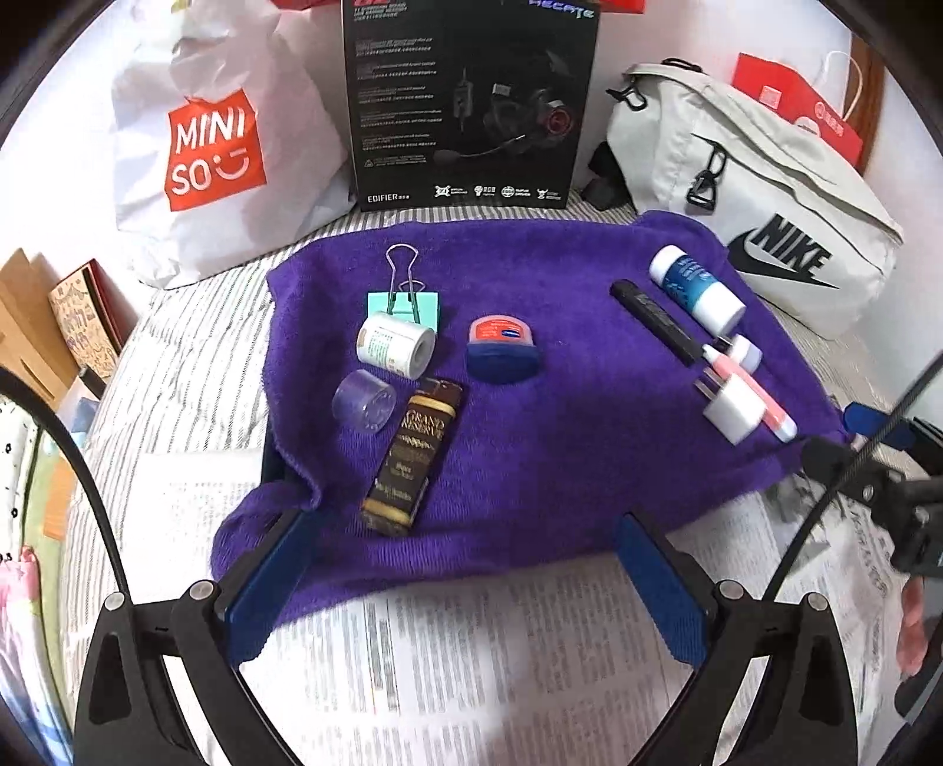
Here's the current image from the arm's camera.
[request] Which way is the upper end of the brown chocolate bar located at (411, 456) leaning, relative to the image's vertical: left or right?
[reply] Right
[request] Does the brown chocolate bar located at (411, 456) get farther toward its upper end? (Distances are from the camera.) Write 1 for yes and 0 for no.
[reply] 1
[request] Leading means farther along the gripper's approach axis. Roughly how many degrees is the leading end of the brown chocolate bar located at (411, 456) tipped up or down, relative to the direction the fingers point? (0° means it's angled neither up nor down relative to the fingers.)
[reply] 42 deg up
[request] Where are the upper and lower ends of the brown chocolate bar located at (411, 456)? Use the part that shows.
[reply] (445, 378) and (379, 535)
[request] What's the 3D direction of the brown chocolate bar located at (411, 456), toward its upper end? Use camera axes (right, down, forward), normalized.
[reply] [0.29, -0.76, 0.58]
